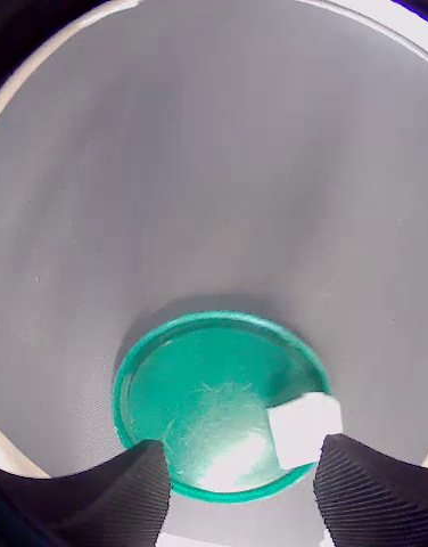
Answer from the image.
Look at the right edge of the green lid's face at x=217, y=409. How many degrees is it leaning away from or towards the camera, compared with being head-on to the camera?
0°
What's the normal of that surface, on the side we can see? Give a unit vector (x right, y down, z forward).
x=-0.02, y=-0.08, z=-1.00
